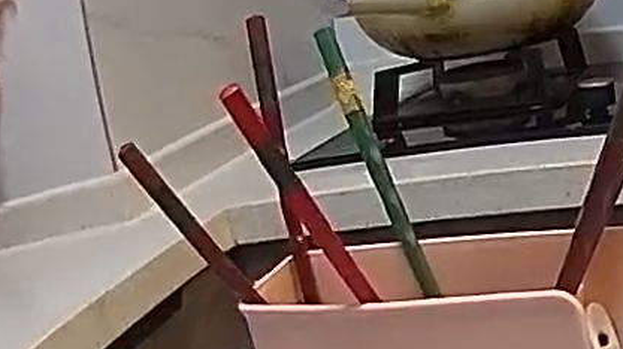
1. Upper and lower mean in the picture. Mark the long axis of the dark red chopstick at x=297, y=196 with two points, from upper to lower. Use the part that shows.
x=225, y=87 and x=372, y=305
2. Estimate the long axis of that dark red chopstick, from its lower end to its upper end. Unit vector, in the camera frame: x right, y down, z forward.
(-0.51, -0.75, -0.41)
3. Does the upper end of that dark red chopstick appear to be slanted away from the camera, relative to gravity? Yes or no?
No.
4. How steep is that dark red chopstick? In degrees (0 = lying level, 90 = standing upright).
66°.
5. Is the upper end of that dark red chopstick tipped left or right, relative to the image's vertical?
Left.
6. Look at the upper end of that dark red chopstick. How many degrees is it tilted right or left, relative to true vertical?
20° left.
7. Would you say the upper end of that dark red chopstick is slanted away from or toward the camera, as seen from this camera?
Toward the camera.
